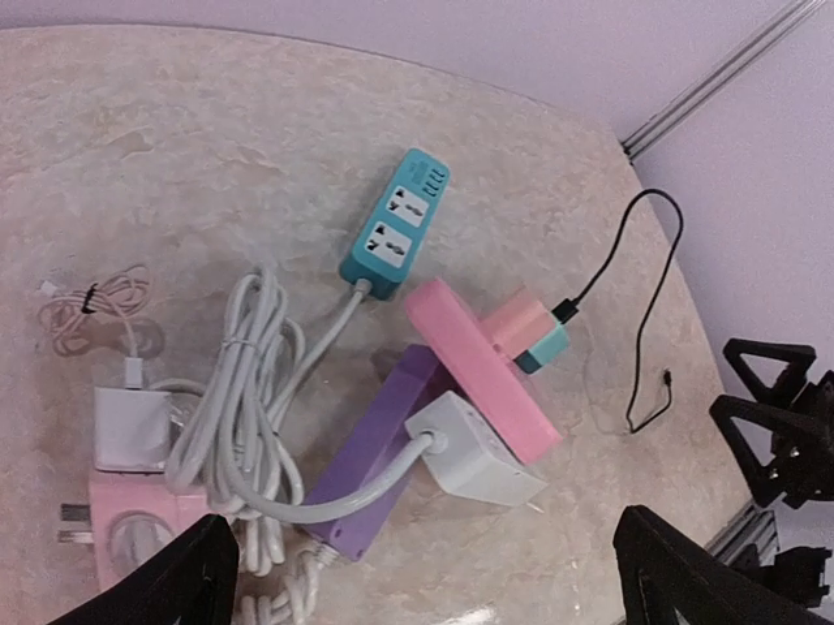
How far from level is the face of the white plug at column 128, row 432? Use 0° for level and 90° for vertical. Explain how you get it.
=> Normal (right, down, forward): (0.35, -0.37, -0.86)
Up: (0.46, -0.39, -0.80)
Result: 7°.
